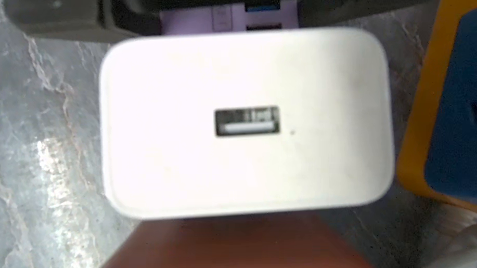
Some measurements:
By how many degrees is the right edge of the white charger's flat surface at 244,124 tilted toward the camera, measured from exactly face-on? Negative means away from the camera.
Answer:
-3
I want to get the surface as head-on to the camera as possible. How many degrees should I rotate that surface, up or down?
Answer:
Turn it 5 deg down.
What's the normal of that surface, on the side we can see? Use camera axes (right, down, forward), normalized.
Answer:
(0.03, -0.07, -1.00)
